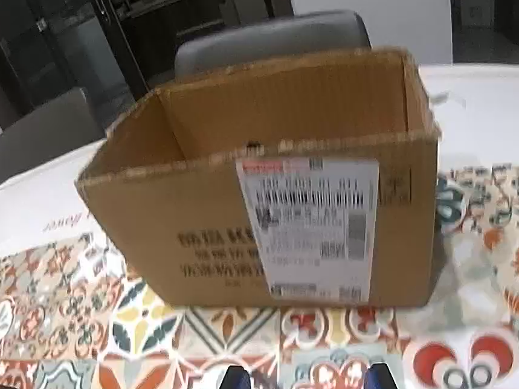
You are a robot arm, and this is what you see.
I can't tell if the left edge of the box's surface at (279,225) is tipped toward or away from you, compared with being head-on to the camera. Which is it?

Away

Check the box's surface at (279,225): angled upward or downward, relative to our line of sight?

Down

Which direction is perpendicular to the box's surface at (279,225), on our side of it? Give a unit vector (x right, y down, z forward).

[-0.21, 0.66, -0.72]

